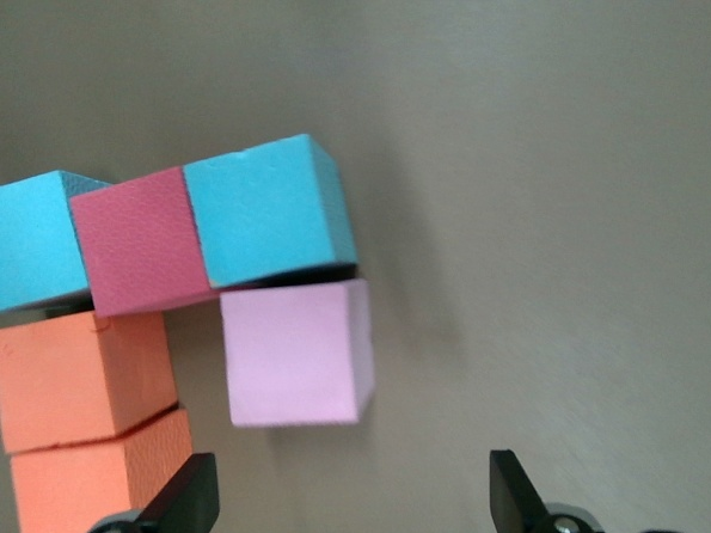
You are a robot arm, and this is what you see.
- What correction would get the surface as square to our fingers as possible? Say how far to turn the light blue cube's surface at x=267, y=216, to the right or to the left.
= Turn it 7° right.
